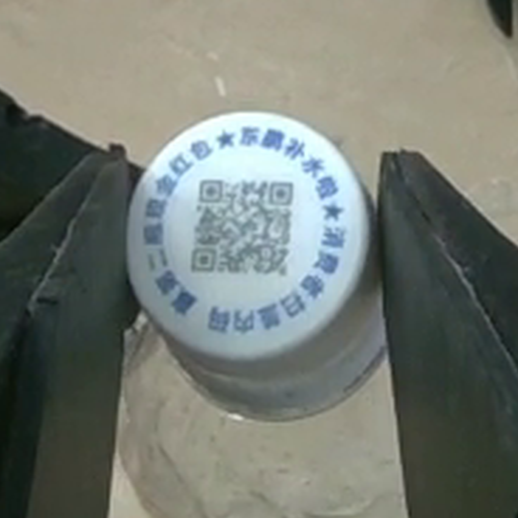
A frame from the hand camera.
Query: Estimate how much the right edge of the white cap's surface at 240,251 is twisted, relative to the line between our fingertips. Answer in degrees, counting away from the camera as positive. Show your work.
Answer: Normal (right, down, forward): (-0.21, -0.22, -0.95)
Line between the fingertips: (1.00, -0.01, 0.00)
Result: -12
